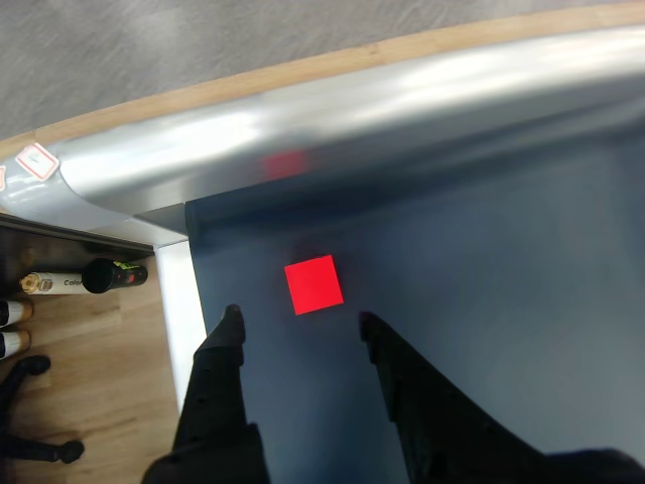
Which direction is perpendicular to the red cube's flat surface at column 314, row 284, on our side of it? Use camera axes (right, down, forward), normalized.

x=0.03, y=-0.09, z=-1.00

